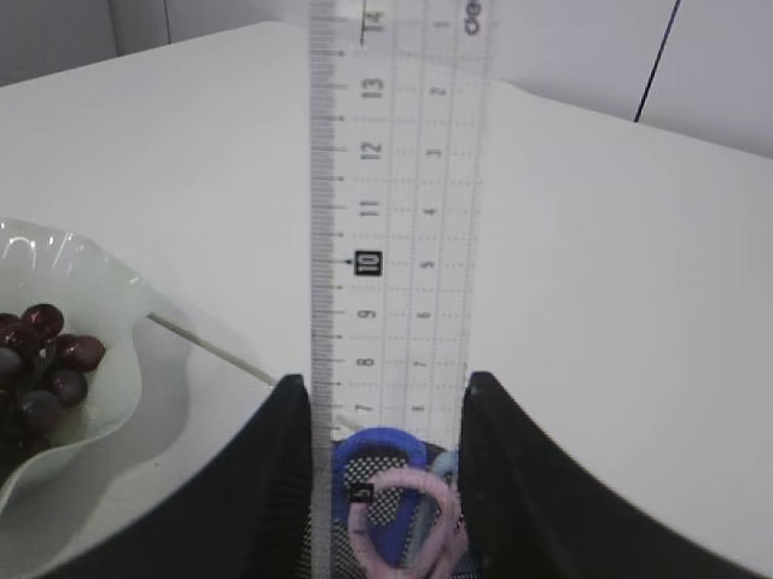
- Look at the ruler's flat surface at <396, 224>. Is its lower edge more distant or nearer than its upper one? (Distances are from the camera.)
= More distant
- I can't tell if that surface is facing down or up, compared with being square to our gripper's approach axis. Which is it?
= Up
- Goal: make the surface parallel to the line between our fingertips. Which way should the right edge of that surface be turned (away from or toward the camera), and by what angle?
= Turn it 2 degrees toward the camera
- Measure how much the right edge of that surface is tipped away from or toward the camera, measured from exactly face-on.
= 4 degrees away
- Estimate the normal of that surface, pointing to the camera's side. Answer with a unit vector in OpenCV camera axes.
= x=0.05, y=0.29, z=-0.96
